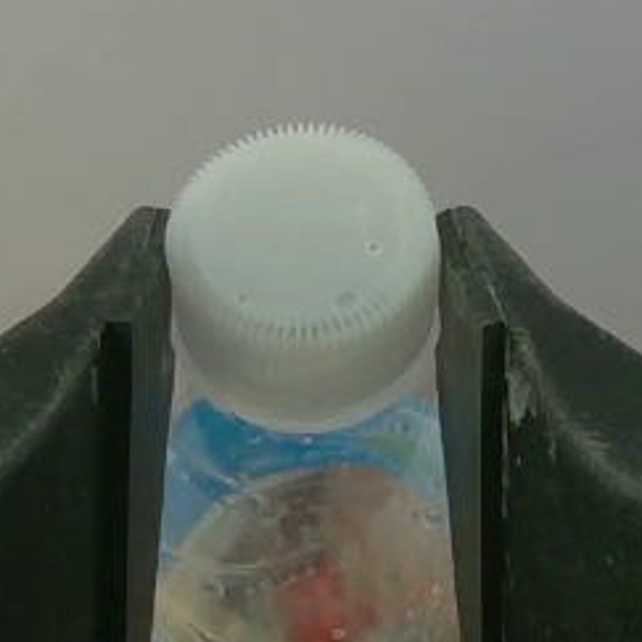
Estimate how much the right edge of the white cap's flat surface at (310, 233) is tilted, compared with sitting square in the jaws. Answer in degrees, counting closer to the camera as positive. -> -3
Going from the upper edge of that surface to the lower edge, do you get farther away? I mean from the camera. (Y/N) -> N
